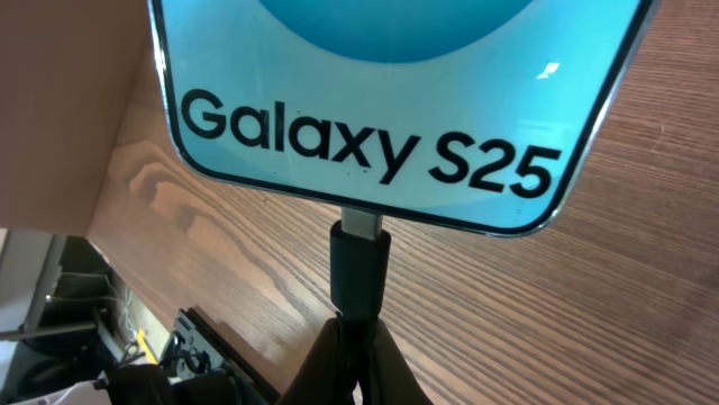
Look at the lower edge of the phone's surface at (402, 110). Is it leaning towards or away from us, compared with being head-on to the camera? Away.
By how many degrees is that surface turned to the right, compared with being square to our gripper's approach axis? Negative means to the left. -12
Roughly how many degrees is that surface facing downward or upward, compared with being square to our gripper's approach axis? 1° down.
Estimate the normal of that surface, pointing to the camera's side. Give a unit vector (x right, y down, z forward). (-0.20, 0.43, -0.88)
